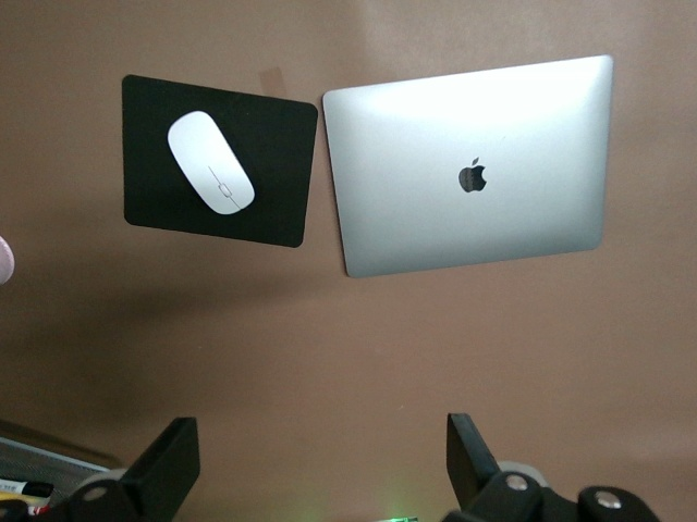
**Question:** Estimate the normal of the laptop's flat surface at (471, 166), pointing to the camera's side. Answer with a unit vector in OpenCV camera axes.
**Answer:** (0.01, 0.32, -0.95)

